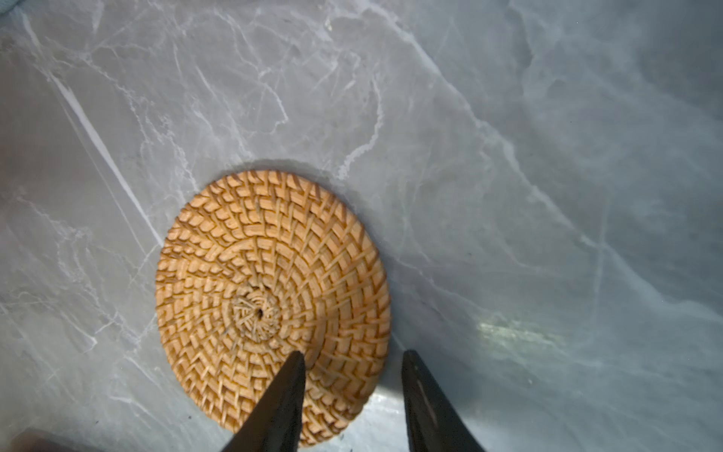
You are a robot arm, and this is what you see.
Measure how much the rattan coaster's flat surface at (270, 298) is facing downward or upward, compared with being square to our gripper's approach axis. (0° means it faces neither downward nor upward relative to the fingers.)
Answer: 25 degrees upward
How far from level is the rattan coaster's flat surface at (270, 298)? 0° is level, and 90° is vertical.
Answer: 1 degree
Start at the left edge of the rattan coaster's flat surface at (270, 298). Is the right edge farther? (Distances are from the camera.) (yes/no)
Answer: No
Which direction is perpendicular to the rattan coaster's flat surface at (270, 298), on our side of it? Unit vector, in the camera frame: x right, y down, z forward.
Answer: x=-0.17, y=0.05, z=-0.98
